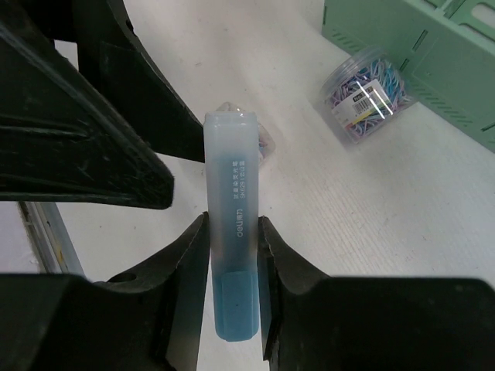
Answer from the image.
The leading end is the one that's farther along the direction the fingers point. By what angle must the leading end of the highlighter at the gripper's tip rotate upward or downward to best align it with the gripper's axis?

Turn it down by 47 degrees

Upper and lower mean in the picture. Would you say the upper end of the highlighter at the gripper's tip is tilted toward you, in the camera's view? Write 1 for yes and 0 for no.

1

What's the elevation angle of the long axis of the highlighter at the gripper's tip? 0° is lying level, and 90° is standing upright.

15 degrees

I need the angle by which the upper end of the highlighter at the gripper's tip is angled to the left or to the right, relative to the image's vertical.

0 degrees

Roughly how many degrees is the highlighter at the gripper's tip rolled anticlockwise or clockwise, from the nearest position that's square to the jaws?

0 degrees

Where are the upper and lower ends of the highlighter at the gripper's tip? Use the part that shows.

x=233, y=110 and x=234, y=341

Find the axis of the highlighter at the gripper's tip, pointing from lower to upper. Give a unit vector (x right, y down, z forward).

(0.00, -0.99, -0.13)

